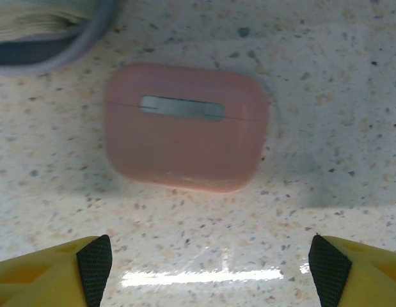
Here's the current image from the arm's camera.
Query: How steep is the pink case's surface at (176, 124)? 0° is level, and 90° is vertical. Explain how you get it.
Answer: Normal (right, down, forward): x=-0.16, y=0.11, z=-0.98
Up: x=-0.09, y=0.21, z=-0.97
Result: 6°
